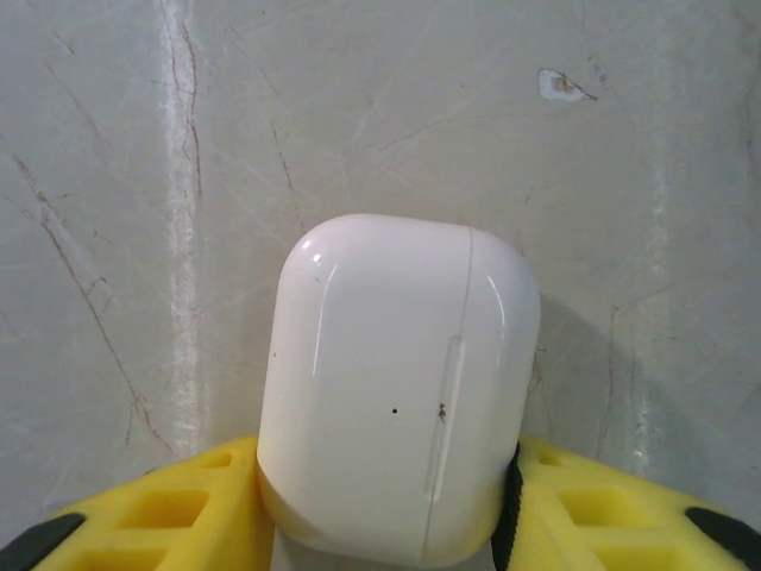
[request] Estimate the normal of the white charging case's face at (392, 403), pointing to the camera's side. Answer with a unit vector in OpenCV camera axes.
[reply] x=-0.04, y=0.05, z=-1.00
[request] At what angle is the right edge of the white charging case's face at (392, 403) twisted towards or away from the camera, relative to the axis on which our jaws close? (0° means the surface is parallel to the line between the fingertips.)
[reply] Towards by 2 degrees
